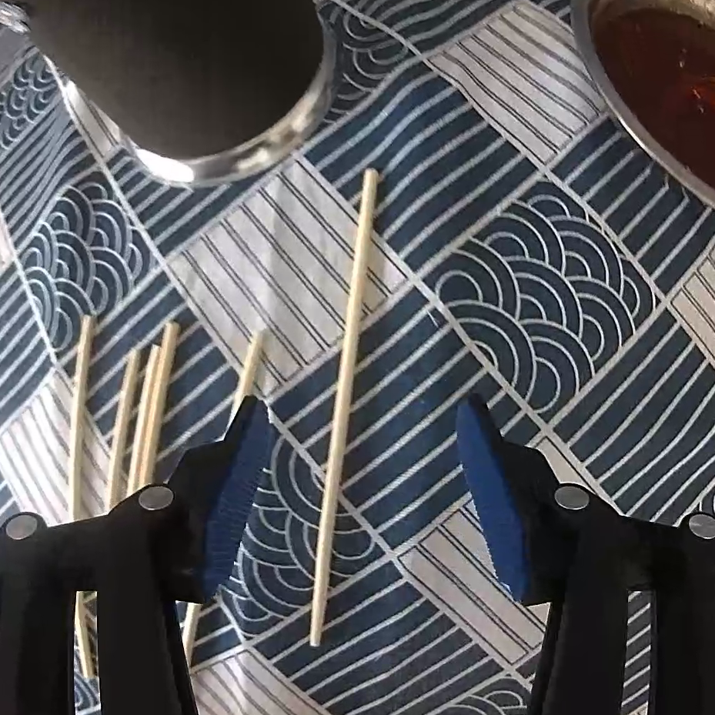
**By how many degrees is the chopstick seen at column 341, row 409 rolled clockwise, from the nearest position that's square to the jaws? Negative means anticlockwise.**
8

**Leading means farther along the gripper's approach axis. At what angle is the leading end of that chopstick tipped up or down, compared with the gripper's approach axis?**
up by 64 degrees

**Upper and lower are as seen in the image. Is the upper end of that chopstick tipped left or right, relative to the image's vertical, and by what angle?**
right by 7 degrees

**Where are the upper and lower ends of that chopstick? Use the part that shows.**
column 371, row 168 and column 312, row 646

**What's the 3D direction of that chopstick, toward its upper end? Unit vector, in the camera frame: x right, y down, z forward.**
(0.12, -0.99, 0.06)

